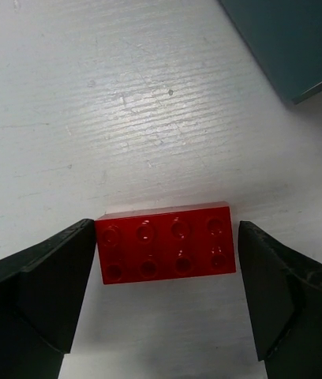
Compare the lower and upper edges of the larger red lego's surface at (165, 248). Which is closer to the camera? upper
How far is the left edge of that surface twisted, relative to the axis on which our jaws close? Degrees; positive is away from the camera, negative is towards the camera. 3
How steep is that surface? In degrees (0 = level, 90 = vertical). 0 degrees
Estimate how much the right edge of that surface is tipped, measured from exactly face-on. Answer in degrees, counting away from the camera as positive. -6
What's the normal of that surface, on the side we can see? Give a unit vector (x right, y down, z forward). x=-0.11, y=0.09, z=-0.99
